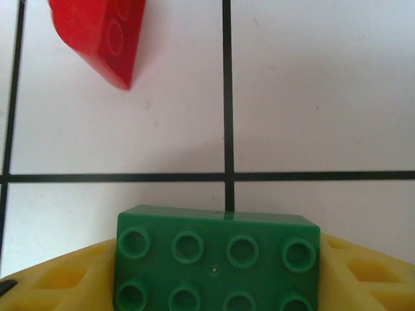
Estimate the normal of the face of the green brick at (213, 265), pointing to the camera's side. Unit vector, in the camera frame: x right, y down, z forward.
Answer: x=-0.05, y=-0.06, z=-1.00
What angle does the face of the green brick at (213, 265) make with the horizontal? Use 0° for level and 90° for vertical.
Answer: 4 degrees
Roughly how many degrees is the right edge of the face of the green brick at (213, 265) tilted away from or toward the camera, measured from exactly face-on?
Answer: toward the camera by 2 degrees
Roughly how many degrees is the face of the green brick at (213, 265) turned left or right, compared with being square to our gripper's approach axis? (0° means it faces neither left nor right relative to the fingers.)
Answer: left by 2 degrees
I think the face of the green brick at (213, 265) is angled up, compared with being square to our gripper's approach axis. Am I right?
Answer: yes
